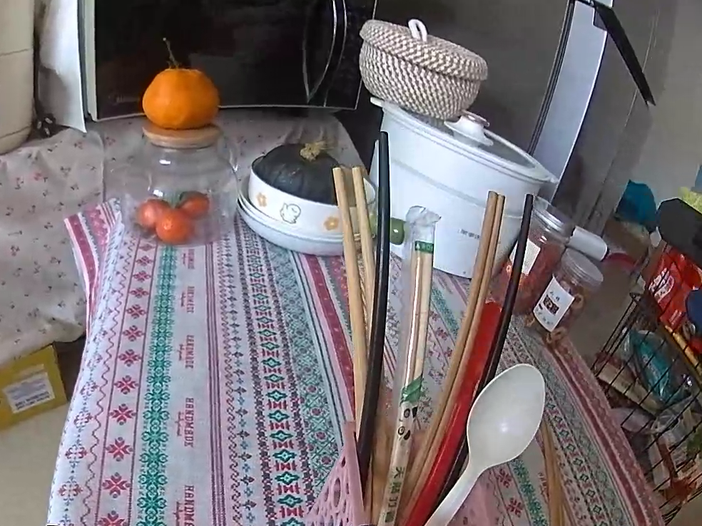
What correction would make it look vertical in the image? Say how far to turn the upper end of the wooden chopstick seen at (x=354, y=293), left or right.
turn it 6° right
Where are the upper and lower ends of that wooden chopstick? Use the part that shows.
(x=337, y=167) and (x=362, y=422)
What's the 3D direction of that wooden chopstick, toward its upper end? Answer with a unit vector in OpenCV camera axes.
x=-0.09, y=-1.00, z=0.01
